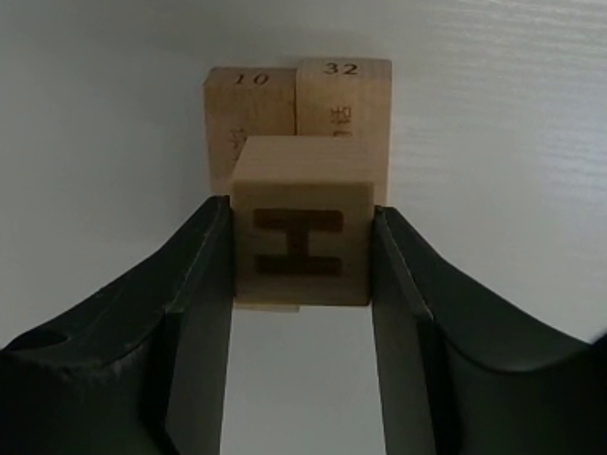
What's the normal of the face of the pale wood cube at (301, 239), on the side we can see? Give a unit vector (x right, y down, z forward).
[-0.04, 0.44, -0.90]
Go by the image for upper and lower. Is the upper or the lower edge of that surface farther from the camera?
The lower edge
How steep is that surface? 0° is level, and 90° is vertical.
9°
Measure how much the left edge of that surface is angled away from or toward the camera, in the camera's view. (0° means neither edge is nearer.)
Away from the camera by 3°
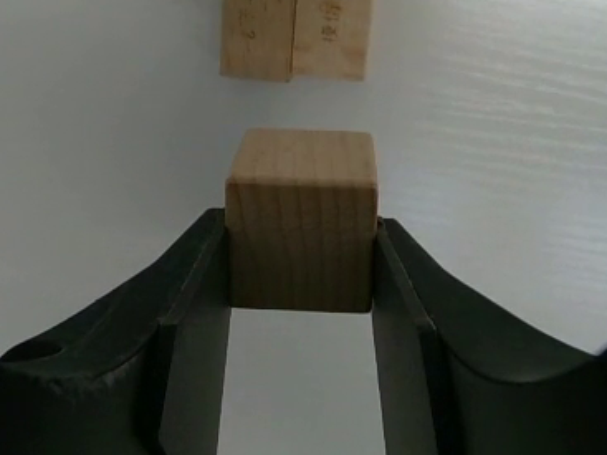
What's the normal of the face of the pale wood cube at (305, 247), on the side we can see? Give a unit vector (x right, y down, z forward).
[-0.07, 0.56, -0.83]
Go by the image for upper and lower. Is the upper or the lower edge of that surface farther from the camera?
The lower edge
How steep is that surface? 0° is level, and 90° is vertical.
9°
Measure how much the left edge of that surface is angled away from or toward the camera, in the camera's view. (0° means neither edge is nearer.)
Away from the camera by 4°
